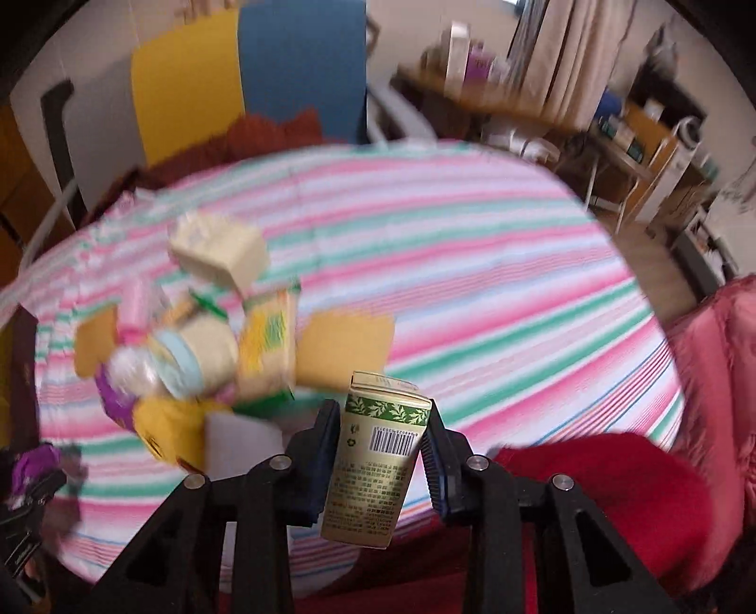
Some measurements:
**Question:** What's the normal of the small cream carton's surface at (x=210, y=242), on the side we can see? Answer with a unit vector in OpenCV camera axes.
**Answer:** (0.05, -0.52, -0.85)

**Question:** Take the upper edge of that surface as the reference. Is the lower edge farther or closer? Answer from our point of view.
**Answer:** closer

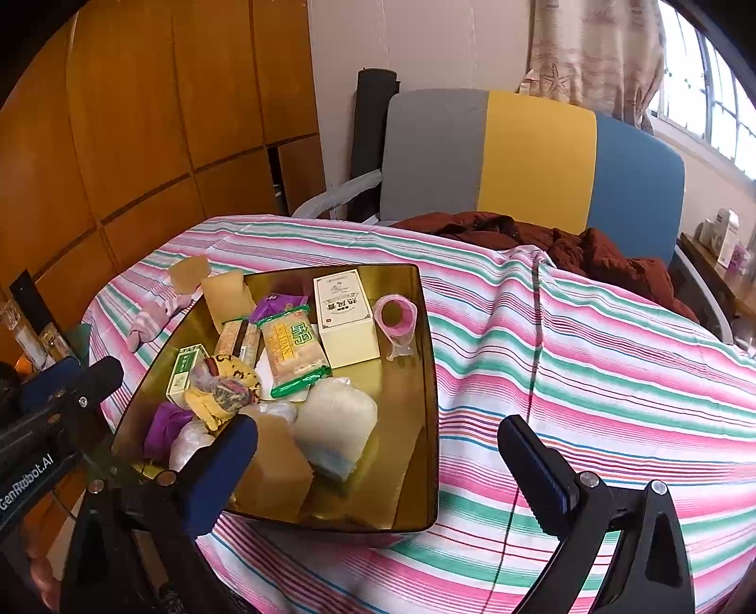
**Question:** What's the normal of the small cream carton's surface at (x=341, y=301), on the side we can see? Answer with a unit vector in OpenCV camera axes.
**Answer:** (-0.12, -0.78, -0.62)

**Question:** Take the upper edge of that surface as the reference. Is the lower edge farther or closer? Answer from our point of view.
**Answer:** closer

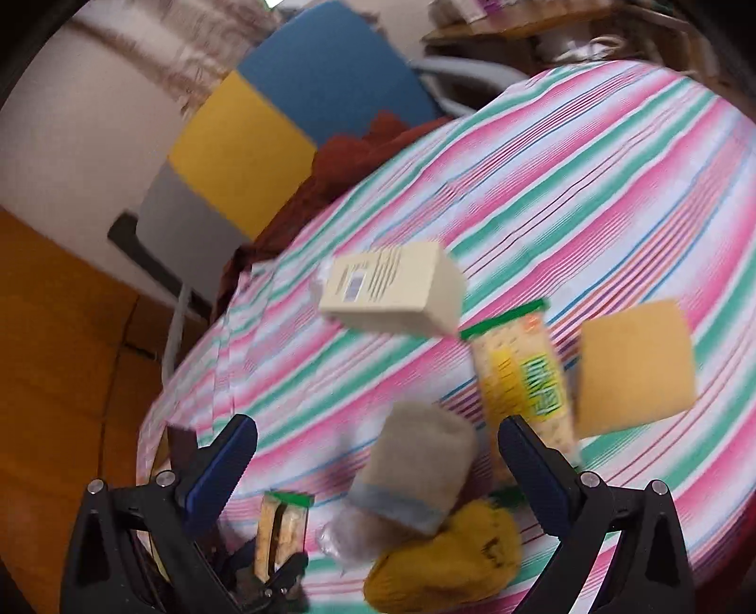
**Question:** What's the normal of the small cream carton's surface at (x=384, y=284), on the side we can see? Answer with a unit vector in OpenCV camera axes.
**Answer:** (-0.57, -0.42, -0.71)

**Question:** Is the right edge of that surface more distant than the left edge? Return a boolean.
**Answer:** false

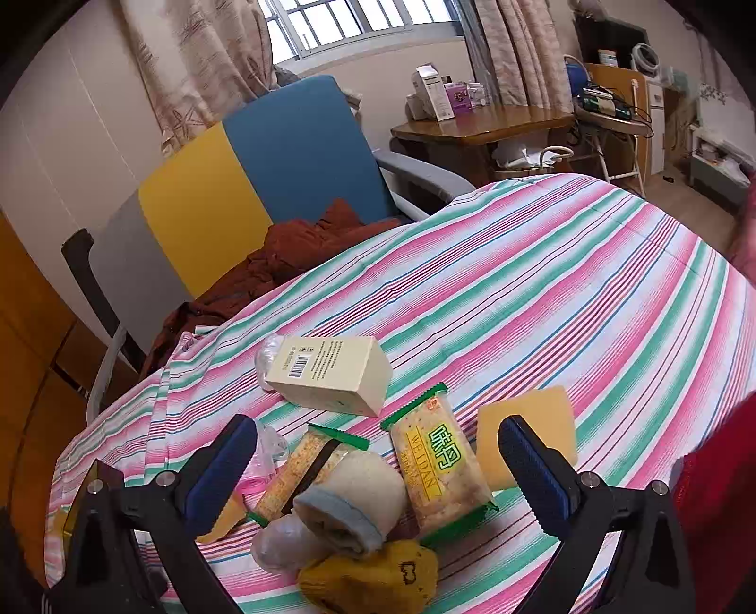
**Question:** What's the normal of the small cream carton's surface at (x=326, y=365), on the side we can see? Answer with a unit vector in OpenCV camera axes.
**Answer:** (-0.32, -0.68, -0.66)

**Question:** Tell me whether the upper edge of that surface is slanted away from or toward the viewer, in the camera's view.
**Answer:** away from the viewer

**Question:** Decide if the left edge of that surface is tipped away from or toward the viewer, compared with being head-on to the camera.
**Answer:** away from the viewer

